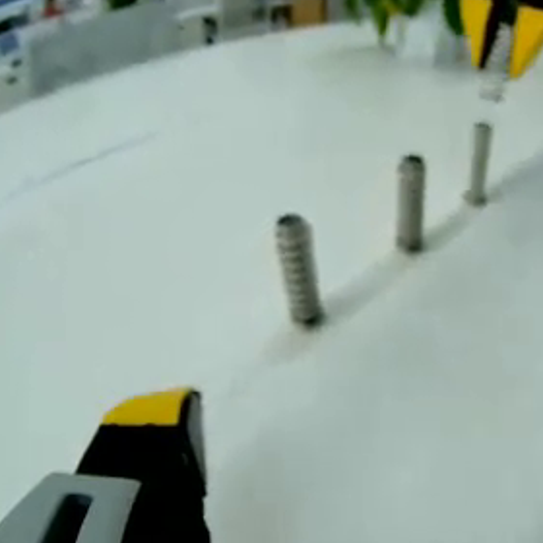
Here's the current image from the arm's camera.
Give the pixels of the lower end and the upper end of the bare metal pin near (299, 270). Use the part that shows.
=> (309, 326) and (291, 214)
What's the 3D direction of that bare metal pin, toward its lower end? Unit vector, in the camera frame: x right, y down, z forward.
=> [0.16, 0.76, 0.63]
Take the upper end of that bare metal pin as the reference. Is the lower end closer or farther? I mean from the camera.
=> farther
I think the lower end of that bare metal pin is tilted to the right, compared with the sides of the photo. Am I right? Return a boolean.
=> true
